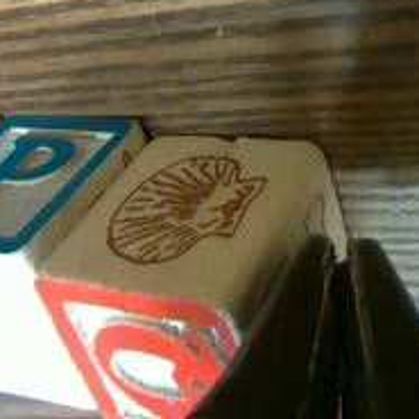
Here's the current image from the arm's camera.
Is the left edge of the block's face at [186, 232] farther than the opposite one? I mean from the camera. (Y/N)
Y
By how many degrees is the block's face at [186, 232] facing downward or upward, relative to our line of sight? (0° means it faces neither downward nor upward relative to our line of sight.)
up by 49 degrees
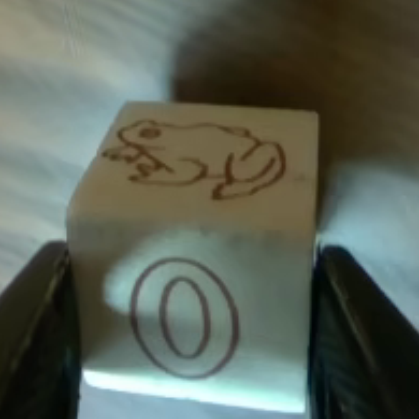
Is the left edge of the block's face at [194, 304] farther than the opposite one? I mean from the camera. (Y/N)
Y
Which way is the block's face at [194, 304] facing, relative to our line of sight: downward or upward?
down
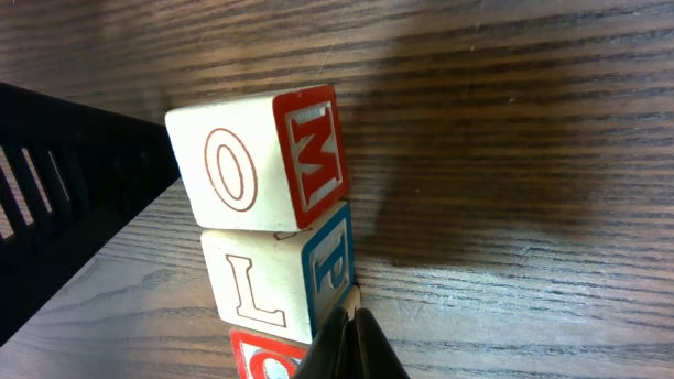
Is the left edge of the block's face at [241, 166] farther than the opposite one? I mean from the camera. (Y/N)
Y
